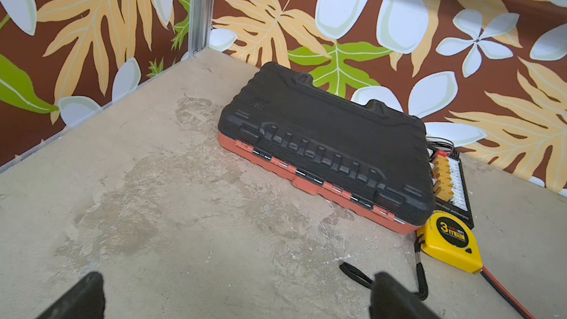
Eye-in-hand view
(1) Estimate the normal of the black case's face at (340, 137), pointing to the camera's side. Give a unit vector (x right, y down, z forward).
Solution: [0.27, -0.70, -0.66]
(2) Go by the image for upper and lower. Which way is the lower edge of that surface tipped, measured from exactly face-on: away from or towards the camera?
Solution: Towards
